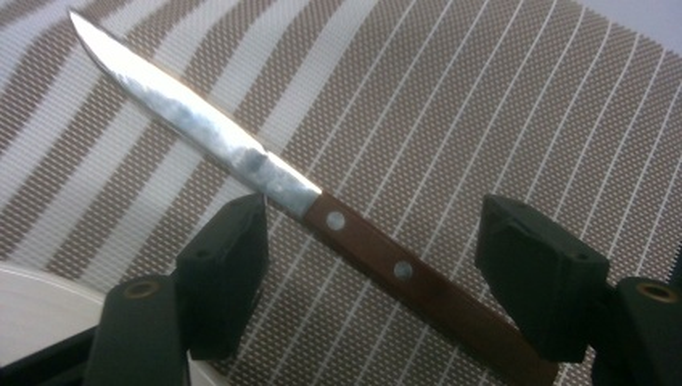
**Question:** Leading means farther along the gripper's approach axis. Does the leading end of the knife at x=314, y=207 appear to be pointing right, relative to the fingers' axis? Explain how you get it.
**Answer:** Ends: left x=64, y=18; right x=549, y=385
Axis, right to left (right, down, forward): (-0.80, -0.60, 0.07)
Fingers: (-0.01, -0.31, 0.95)
Result: no

